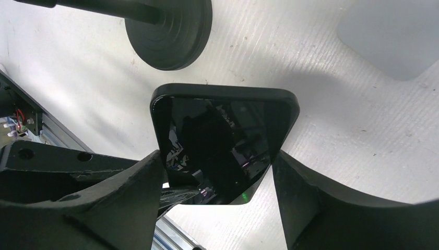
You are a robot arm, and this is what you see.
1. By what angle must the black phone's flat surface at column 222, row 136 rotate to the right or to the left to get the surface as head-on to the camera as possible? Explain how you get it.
Normal (right, down, forward): x=-0.01, y=0.72, z=-0.69
Result: 0°
